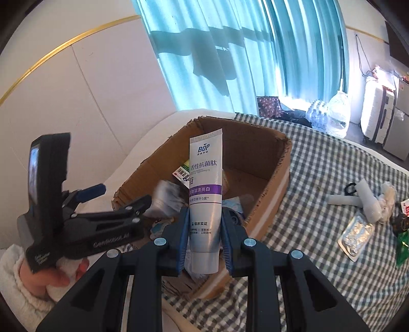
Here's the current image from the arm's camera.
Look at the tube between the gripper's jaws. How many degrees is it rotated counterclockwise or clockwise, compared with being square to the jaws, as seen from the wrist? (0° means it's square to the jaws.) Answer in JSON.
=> {"direction": "clockwise", "degrees": 1}
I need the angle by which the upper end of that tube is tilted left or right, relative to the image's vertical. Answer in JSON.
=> {"direction": "right", "degrees": 1}
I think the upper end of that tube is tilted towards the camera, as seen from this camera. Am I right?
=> Nope
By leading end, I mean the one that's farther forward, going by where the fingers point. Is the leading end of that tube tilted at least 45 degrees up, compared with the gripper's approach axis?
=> Yep
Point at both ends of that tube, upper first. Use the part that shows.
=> column 206, row 128 and column 204, row 273
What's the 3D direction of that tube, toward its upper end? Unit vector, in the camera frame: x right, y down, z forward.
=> x=0.01, y=-0.94, z=0.34
